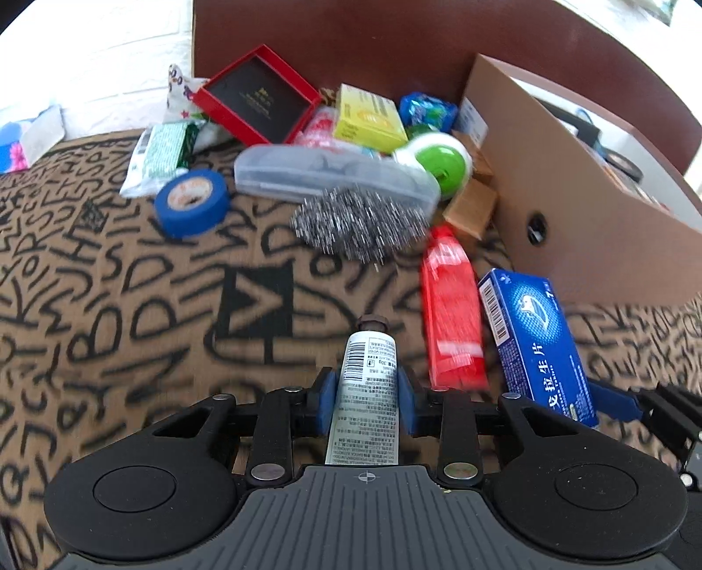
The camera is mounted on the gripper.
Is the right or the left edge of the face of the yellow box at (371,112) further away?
right
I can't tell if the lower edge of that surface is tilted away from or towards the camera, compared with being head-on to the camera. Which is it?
towards
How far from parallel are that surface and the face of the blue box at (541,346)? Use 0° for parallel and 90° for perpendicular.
10°
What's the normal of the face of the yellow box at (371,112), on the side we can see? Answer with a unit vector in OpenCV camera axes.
x=0.33, y=-0.60, z=-0.73
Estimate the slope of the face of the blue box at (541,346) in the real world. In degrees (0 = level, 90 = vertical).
3°
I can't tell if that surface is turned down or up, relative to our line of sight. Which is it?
up
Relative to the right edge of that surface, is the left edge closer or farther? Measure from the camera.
closer
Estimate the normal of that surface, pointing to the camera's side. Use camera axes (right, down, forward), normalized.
x=0.17, y=-0.58, z=-0.79
